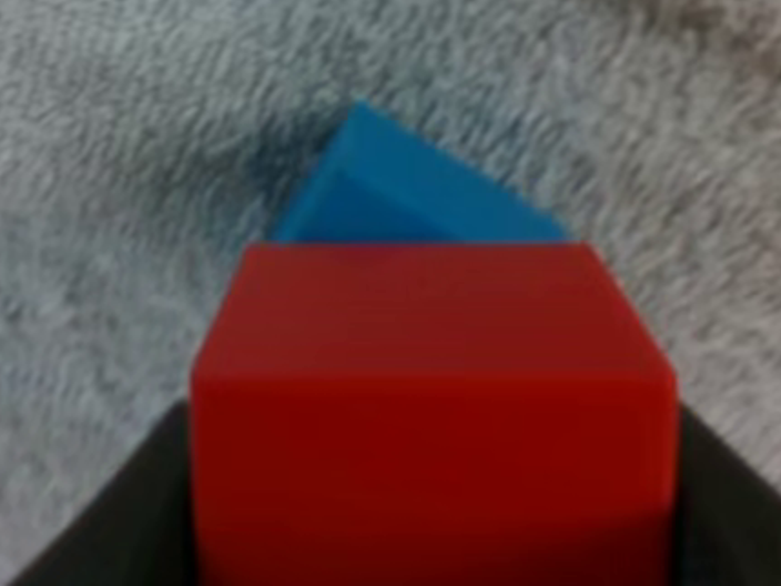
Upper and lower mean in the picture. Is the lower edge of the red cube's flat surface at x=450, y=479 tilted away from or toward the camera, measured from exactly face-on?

Away

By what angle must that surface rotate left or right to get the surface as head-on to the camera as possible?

Turn it 4 deg left

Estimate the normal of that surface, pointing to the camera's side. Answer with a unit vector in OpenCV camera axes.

(0.02, 0.24, -0.97)

